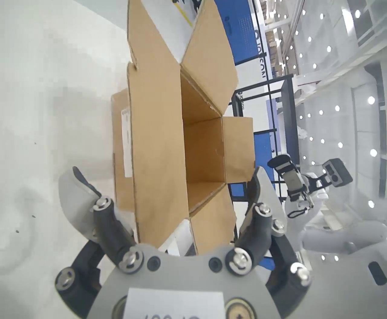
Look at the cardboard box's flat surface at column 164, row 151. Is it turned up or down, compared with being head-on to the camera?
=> up
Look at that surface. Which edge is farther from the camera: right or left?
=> right
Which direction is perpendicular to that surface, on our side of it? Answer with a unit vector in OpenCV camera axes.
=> x=0.93, y=-0.08, z=-0.37
